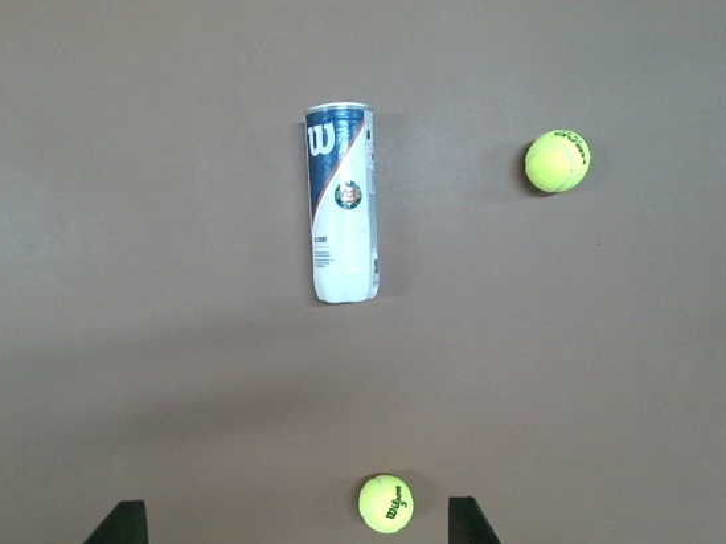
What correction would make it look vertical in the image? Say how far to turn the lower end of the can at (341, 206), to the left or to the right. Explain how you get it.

Ends: lower (347, 302); upper (335, 102)
Result: Turn it left by 3 deg

